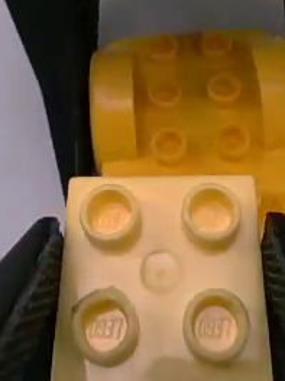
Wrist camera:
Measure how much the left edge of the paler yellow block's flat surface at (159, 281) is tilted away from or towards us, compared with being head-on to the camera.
away by 3 degrees

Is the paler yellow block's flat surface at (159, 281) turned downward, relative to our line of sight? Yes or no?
no

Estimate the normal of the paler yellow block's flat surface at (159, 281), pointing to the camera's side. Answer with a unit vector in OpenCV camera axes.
(-0.07, -0.32, -0.95)

